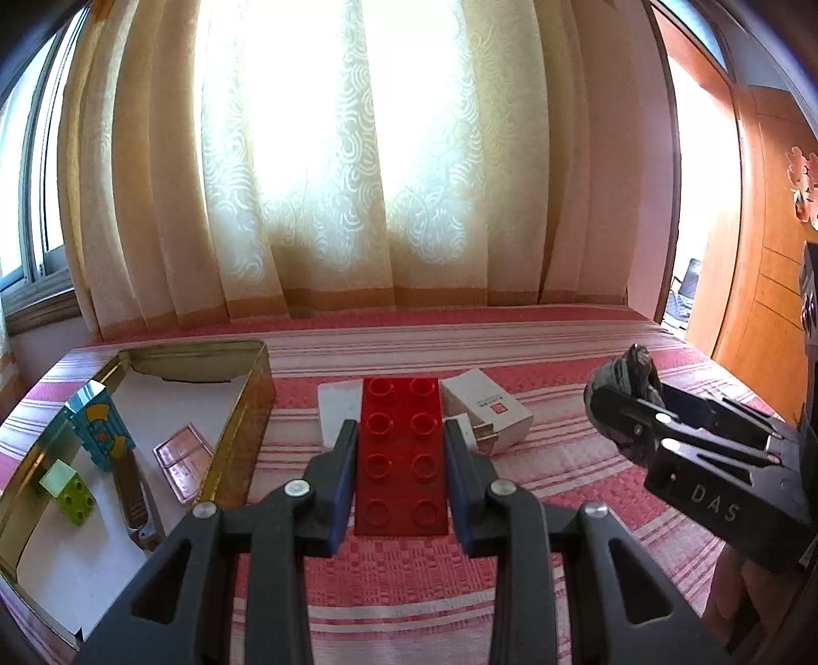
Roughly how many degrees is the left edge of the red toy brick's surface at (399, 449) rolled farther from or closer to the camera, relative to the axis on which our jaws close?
farther by 1 deg
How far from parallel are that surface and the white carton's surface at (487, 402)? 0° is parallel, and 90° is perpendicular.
25 deg
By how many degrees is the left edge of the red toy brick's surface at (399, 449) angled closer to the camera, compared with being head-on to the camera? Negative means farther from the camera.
0
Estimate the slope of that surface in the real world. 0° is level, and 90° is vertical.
25 deg
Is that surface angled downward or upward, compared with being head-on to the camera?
up
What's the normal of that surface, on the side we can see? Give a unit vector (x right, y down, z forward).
(0.02, -0.65, -0.76)
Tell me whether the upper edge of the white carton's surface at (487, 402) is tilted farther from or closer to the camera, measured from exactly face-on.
farther
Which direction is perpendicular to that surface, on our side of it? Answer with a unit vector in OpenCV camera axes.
(-0.01, -0.91, -0.42)
